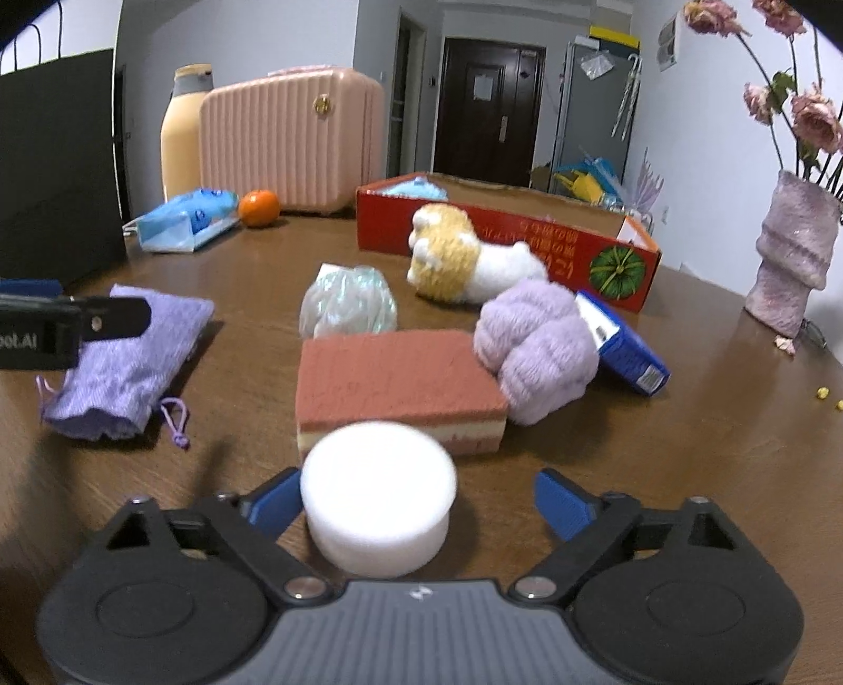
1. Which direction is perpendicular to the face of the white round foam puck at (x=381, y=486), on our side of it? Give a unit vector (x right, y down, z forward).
x=0.11, y=-0.81, z=-0.58
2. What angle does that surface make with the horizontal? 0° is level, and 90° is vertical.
5°
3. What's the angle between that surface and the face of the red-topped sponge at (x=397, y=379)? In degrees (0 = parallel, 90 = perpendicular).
4°
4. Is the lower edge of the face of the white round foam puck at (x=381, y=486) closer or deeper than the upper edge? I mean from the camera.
closer
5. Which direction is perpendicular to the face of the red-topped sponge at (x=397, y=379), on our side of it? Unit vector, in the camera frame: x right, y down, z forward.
x=0.07, y=-0.84, z=-0.53
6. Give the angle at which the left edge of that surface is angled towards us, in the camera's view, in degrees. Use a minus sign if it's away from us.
3
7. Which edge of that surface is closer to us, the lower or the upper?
lower
